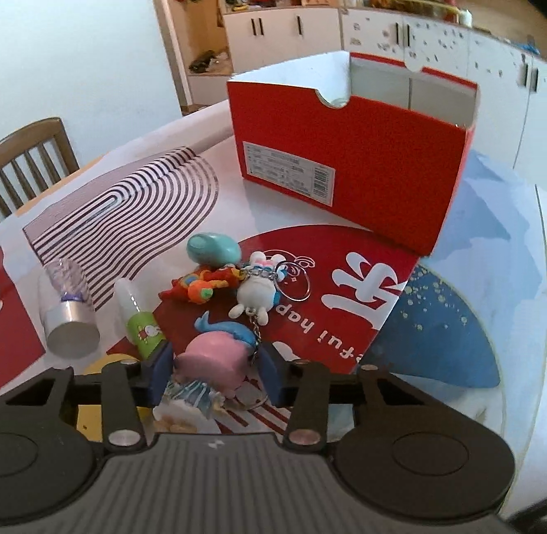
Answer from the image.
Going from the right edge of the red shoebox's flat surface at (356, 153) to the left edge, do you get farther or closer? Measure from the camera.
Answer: Farther
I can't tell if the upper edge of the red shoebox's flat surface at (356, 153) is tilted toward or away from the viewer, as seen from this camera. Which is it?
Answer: Toward
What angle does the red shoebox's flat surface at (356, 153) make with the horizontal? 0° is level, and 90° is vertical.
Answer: 90°
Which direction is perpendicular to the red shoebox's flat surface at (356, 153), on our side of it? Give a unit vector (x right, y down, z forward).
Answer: x=-0.62, y=0.58, z=-0.52
